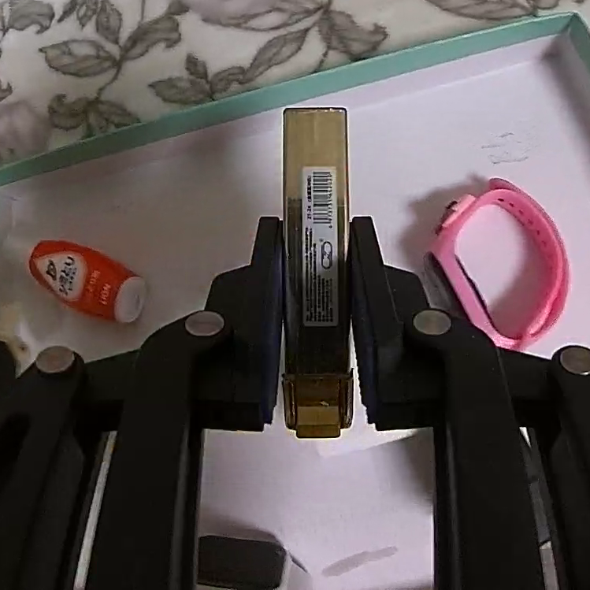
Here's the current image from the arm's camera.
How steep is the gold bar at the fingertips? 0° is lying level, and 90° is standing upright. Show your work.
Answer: Ends: lower 320,437; upper 315,107
Axis, upper to lower (right, down, forward): x=0.01, y=1.00, z=0.10
Up: x=-0.18, y=-0.08, z=-0.98
Result: 10°.
